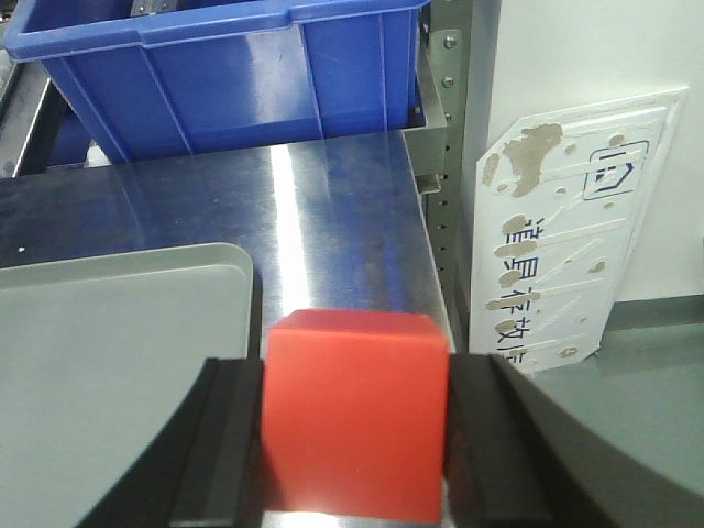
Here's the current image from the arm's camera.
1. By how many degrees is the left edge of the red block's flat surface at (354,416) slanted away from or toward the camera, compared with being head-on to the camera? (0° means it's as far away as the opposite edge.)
0 deg.
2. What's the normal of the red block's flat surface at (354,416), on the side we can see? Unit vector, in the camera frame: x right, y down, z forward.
x=-0.01, y=0.06, z=-1.00
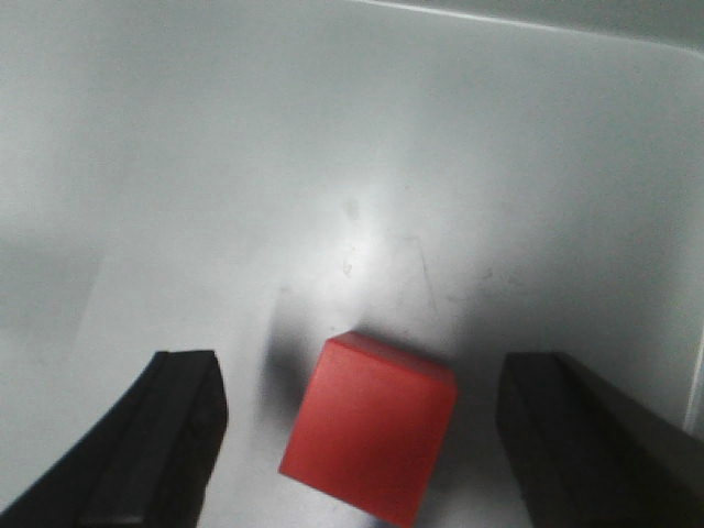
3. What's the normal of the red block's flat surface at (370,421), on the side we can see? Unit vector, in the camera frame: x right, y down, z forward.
x=-0.15, y=0.01, z=-0.99
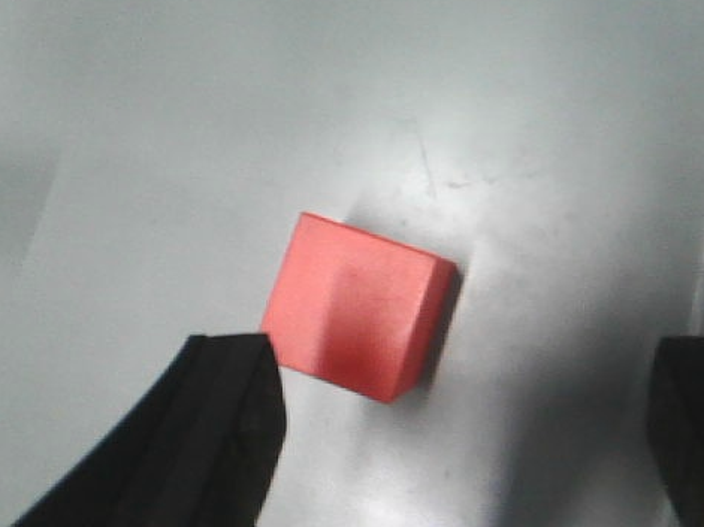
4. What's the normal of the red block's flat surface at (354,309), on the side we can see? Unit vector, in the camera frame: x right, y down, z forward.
x=-0.27, y=-0.04, z=-0.96
